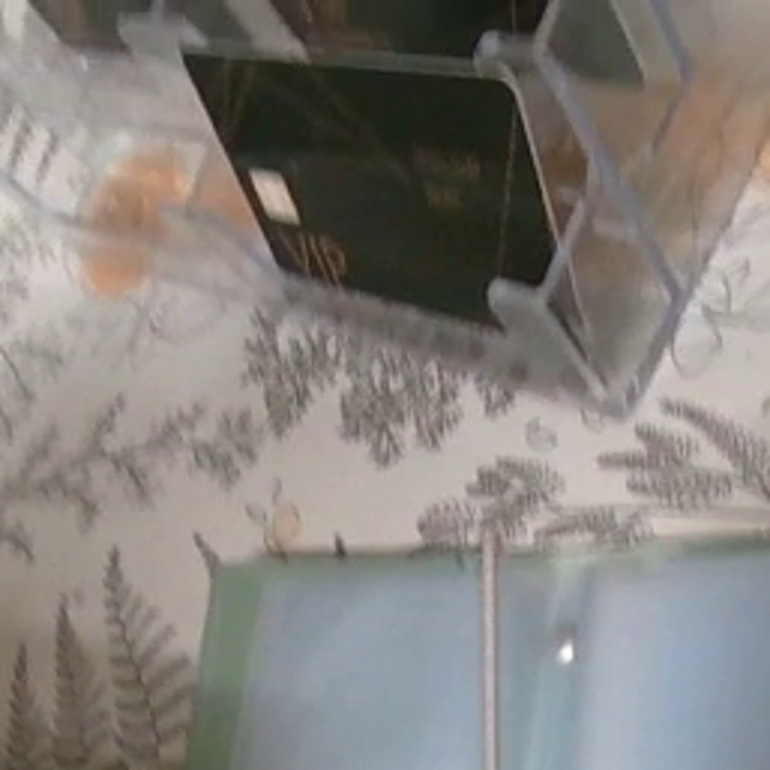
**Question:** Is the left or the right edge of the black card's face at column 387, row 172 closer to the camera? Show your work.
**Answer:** Normal (right, down, forward): [-0.70, 0.56, -0.44]
Result: Right.

